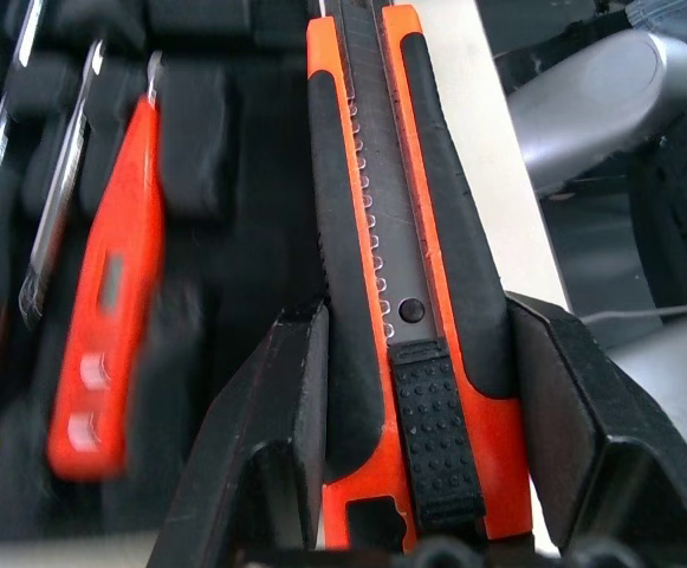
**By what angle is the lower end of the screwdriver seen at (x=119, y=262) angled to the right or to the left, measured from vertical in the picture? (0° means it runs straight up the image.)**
Left by 11°

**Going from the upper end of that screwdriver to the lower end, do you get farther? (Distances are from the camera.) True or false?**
False

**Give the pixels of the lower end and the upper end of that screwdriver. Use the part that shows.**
(x=80, y=479) and (x=160, y=53)

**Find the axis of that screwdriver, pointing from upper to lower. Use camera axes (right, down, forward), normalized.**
(0.01, 0.92, -0.38)

